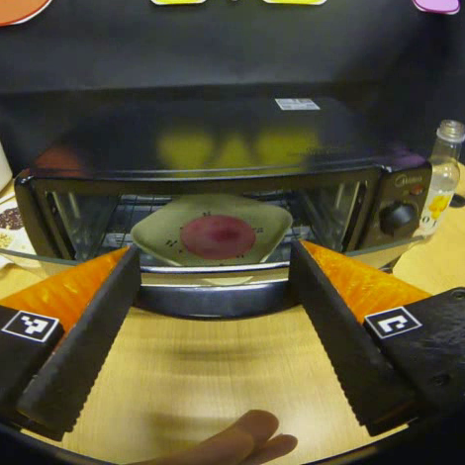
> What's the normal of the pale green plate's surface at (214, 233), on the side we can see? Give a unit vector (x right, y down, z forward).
[0.04, -0.62, -0.79]
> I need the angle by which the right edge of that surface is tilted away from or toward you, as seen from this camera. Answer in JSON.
{"direction": "none", "degrees": 0}
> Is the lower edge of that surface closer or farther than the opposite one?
closer
